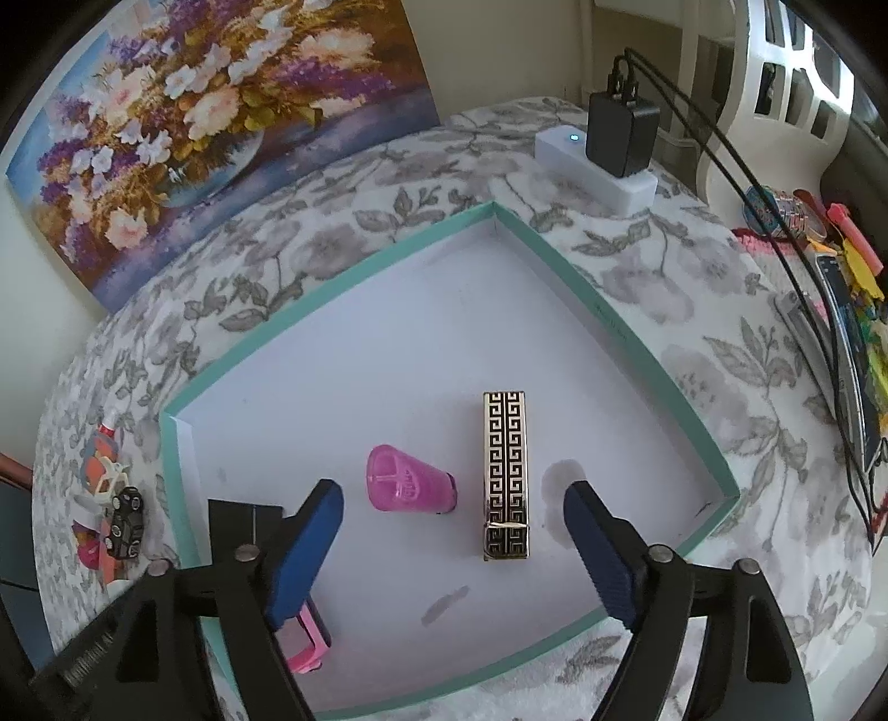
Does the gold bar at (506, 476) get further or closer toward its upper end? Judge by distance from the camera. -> Further
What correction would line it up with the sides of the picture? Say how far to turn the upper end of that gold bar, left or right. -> 0 degrees
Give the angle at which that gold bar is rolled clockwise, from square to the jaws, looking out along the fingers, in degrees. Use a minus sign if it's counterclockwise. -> 3
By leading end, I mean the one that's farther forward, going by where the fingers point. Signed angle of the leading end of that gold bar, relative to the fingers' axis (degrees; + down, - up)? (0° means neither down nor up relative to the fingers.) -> -53
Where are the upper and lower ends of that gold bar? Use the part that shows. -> (506, 391) and (504, 560)
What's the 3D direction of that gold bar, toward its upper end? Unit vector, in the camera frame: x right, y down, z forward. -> (0.05, -0.89, 0.46)
